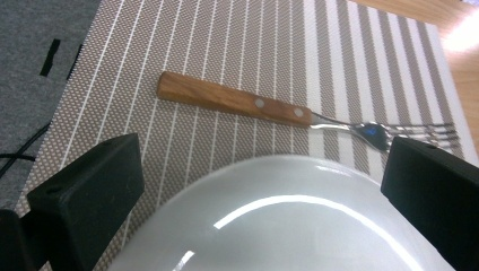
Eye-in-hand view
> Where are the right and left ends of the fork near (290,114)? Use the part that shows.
(455,150) and (158,85)
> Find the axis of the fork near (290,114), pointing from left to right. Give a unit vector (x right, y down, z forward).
x=0.95, y=0.17, z=0.28
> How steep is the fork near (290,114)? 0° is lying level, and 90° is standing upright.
5 degrees.
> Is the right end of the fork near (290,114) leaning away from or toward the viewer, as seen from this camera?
Away.
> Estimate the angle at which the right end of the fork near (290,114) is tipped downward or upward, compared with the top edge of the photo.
Down by 12 degrees.
